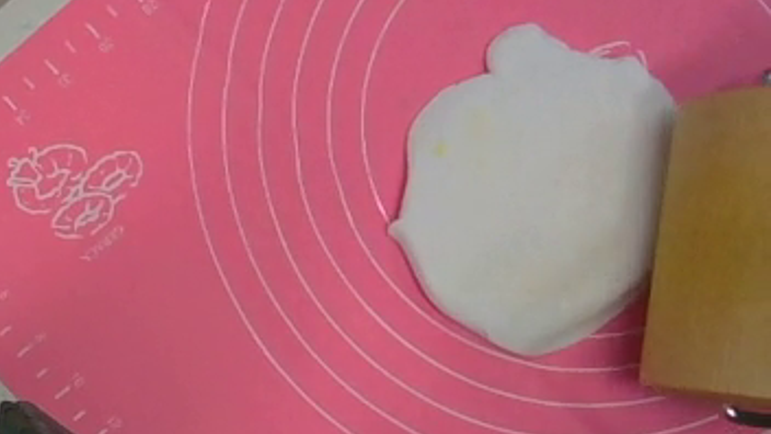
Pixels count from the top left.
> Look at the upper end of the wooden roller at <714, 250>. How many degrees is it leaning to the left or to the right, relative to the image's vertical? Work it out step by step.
Ends: upper <723, 90>; lower <705, 408>
Result: 3° right.
